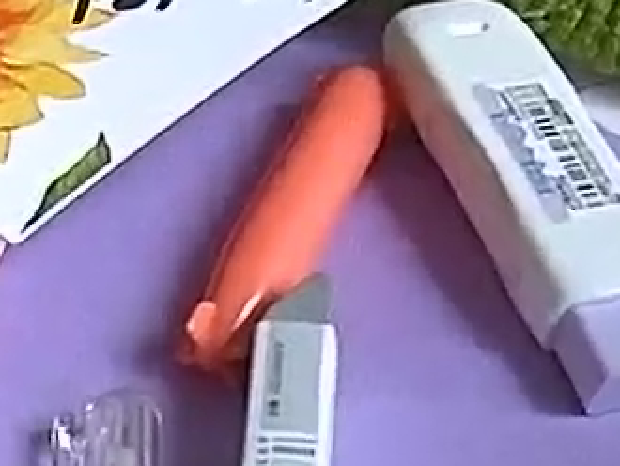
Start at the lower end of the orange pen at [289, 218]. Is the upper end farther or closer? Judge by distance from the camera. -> Farther.
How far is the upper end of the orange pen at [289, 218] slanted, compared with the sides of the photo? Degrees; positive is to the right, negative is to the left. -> 32
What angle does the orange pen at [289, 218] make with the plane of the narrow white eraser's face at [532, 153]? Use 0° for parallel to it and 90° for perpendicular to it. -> 2°.
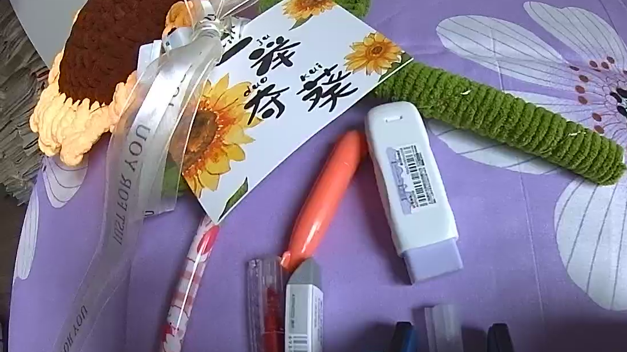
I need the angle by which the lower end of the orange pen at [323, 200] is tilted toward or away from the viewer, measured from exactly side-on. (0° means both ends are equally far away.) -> 16° toward.
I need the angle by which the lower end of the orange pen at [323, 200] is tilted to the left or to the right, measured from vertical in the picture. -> 26° left.
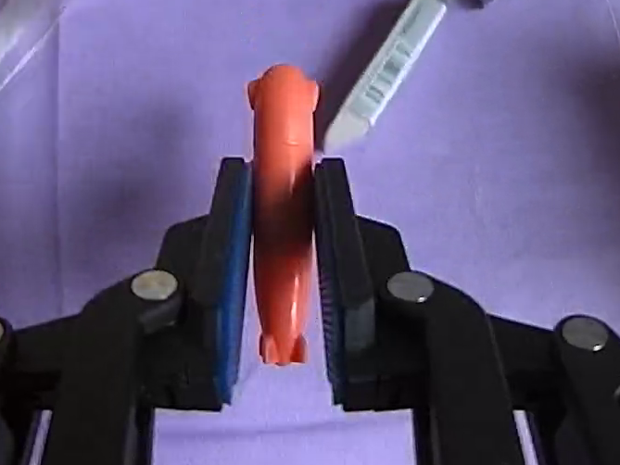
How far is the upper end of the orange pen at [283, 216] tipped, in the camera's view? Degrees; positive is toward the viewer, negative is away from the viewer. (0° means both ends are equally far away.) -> 1
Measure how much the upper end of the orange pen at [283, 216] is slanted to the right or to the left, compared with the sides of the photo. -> 1° left.
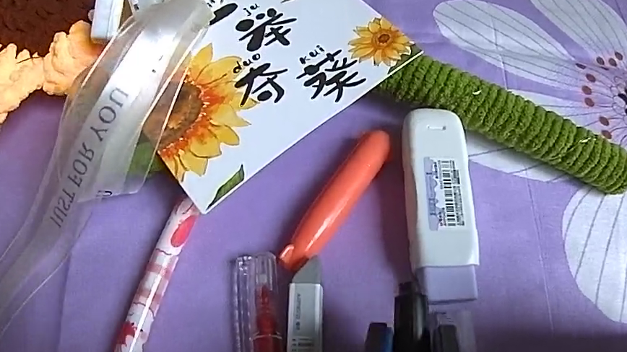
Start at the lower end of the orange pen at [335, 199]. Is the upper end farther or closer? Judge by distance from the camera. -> Farther.
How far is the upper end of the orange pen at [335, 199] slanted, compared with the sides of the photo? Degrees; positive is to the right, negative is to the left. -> 36
